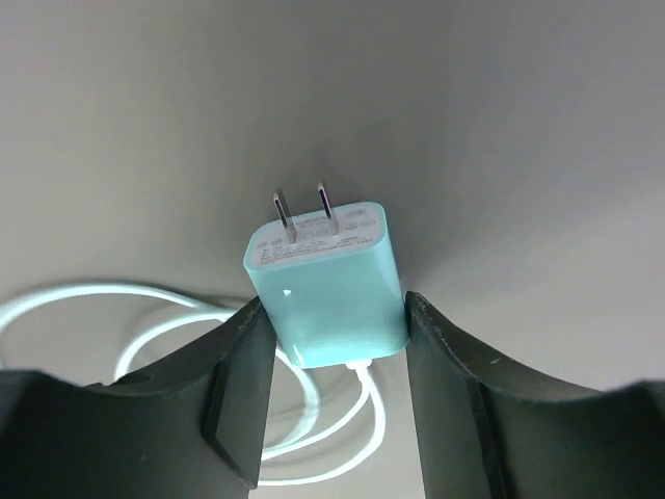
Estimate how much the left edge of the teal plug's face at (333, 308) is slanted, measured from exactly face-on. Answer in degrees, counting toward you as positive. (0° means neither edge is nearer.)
-2
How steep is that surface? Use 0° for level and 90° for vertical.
5°
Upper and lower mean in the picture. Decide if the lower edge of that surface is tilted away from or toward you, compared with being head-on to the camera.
Away
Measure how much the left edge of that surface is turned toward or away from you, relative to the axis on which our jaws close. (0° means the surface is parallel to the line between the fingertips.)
0°
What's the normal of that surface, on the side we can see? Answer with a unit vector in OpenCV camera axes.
x=-0.03, y=0.57, z=-0.82
